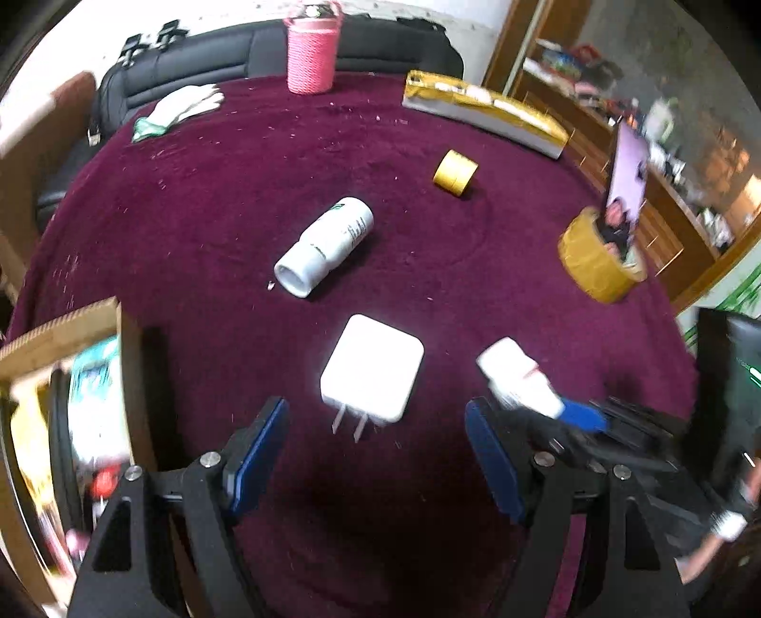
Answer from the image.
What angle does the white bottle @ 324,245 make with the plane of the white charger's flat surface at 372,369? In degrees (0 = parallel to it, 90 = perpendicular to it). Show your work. Ends: upper 365,204; lower 284,288
Axis, lower to upper (right, down, forward): [0.52, -0.74, 0.42]
Other normal: [0.16, -0.51, -0.85]
Result: 6°.
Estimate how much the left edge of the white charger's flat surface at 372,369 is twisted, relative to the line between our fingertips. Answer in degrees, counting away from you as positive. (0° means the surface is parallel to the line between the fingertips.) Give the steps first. Normal (right, down, forward): [0.16, -0.51, -0.85]
Line between the fingertips: [1.00, 0.01, 0.02]
Result: -8
